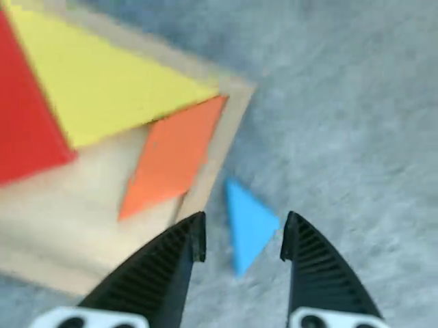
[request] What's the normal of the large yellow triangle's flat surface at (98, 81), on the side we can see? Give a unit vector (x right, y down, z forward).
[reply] [0.15, 0.01, -0.99]
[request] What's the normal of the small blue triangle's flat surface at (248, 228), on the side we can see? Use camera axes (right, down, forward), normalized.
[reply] [0.13, 0.05, -0.99]
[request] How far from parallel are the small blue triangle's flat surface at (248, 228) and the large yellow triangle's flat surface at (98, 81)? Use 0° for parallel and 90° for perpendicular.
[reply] 3 degrees
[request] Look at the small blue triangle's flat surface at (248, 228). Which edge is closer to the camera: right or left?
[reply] the left edge
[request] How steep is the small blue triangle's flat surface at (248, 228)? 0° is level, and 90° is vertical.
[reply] 2 degrees
